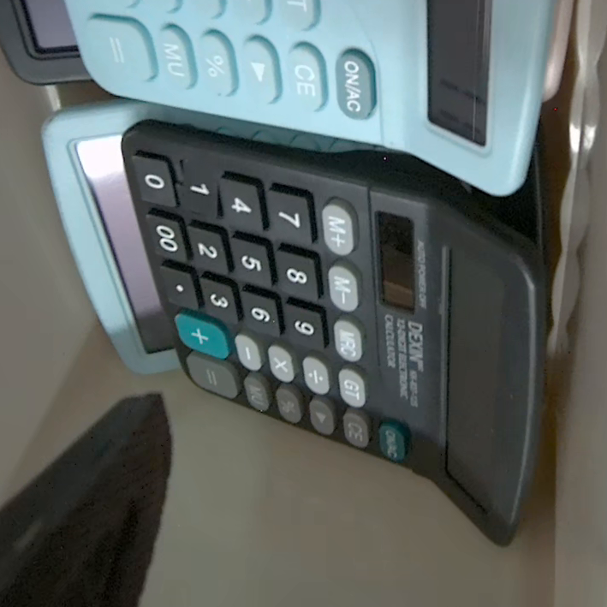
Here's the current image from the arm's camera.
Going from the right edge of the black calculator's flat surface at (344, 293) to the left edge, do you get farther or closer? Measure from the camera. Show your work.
Normal (right, down, forward): [-0.50, 0.62, -0.60]
Result: farther

